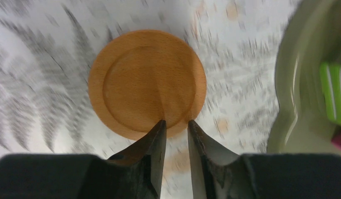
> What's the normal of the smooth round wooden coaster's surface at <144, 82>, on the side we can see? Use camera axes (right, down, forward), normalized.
[0.11, 0.36, -0.93]
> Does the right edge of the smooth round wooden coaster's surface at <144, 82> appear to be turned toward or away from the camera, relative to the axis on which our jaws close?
away from the camera
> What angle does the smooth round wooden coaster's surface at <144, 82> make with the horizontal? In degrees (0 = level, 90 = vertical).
3 degrees
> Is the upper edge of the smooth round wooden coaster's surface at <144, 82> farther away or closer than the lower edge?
closer
